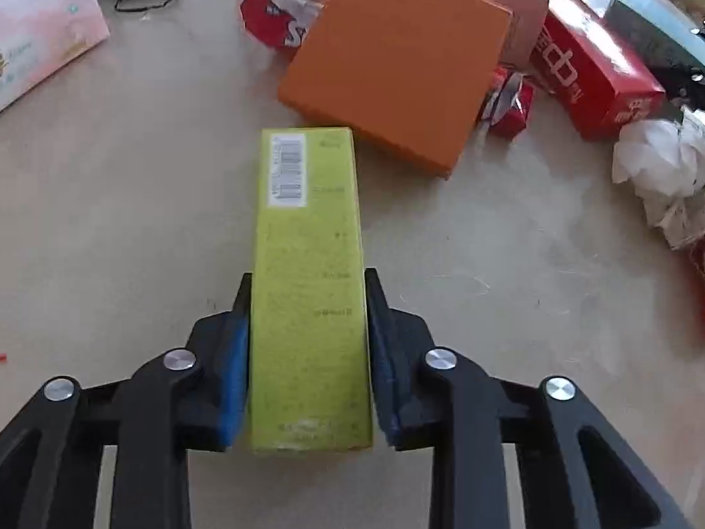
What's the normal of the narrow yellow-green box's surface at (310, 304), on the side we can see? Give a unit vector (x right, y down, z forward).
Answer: (0.04, -0.37, -0.93)
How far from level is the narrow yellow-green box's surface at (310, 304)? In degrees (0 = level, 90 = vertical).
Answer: 3 degrees
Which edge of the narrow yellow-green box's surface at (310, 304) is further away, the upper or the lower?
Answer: Upper
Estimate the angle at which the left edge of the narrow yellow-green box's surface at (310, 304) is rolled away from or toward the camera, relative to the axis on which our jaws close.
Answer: Away by 4 degrees
